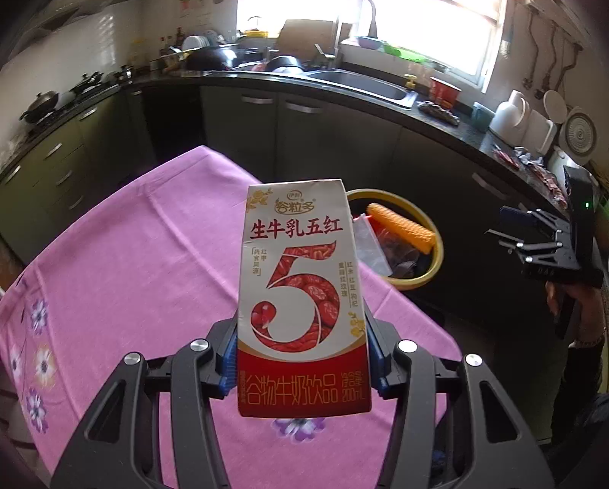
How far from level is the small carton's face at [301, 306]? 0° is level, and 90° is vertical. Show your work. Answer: Normal (right, down, forward): (-0.06, -0.47, -0.88)
Up: (0.09, -0.61, -0.79)
Result: 13 degrees.
